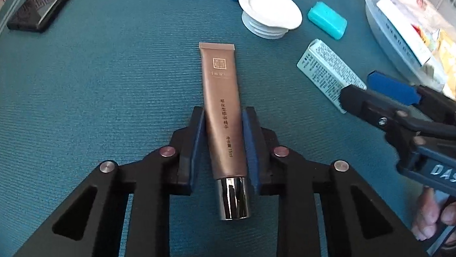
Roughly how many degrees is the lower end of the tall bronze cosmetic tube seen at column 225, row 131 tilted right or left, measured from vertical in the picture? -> 7 deg right
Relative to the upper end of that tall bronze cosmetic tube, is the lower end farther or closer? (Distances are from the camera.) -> Closer
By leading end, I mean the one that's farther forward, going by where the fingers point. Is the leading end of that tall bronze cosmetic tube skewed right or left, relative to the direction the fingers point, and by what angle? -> 7 deg left
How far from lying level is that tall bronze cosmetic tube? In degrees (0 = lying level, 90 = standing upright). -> 1 deg
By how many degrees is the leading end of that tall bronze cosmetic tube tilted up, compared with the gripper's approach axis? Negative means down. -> 36
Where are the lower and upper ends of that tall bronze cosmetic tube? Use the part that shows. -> column 236, row 219 and column 214, row 41
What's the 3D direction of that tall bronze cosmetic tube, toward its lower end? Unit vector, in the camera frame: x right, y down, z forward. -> [0.12, 0.94, -0.33]
